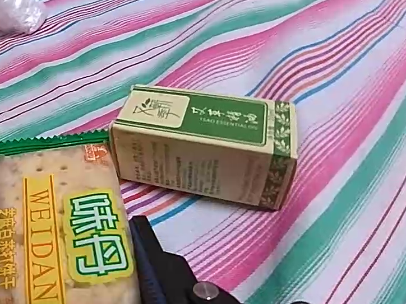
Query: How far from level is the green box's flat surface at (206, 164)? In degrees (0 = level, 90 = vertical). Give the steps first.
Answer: Normal (right, down, forward): [-0.18, 0.60, -0.78]
Up: [0.09, -0.68, -0.73]
Result: 82 deg.
